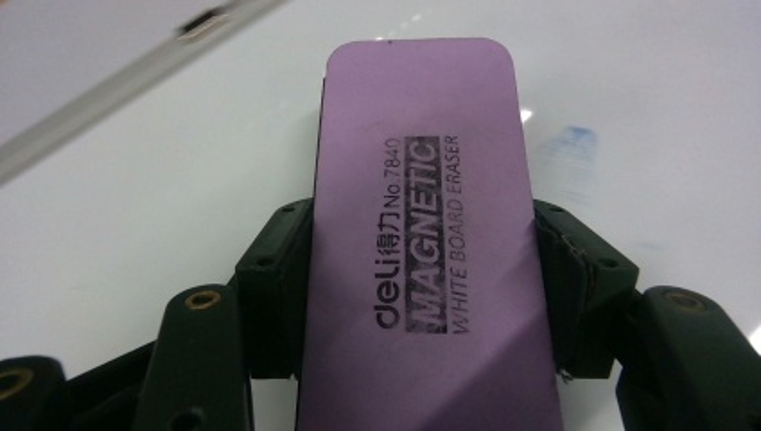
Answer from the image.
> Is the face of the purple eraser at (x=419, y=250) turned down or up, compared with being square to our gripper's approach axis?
Up
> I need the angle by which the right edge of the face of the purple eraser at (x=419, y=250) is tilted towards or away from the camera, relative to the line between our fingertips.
1 deg towards
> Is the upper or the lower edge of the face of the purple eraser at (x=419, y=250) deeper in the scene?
Upper
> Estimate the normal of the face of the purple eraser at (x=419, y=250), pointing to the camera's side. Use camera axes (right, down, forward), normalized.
x=-0.03, y=-0.34, z=-0.94
